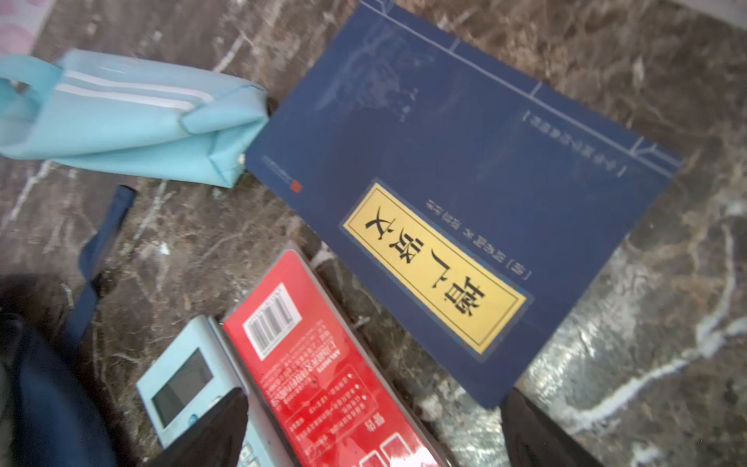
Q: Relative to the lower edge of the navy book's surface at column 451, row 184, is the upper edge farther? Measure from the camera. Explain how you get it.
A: Normal (right, down, forward): [-0.25, -0.15, -0.96]
Result: yes
